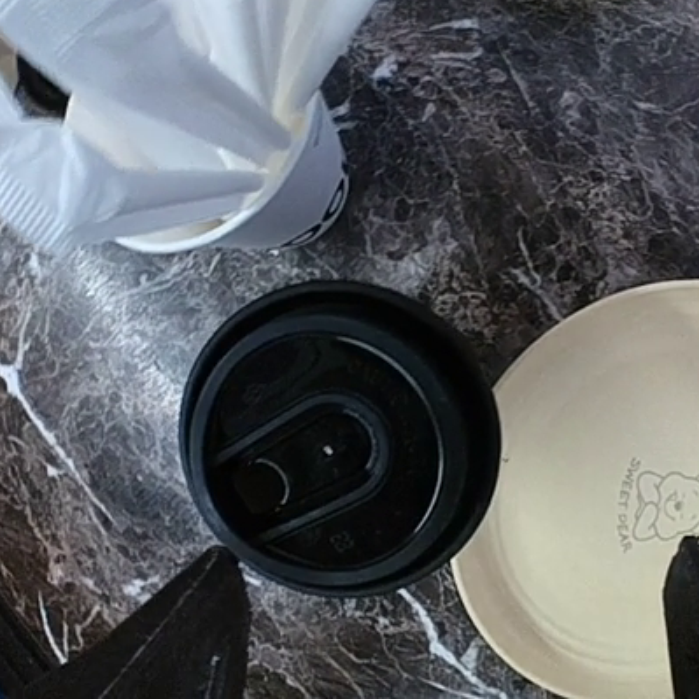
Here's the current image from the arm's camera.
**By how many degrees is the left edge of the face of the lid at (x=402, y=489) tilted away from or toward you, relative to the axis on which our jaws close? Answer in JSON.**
{"direction": "toward", "degrees": 2}

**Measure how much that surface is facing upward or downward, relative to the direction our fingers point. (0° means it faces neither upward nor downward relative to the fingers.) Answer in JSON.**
{"direction": "up", "degrees": 30}

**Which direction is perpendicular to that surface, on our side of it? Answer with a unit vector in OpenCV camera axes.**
x=-0.16, y=0.04, z=-0.99

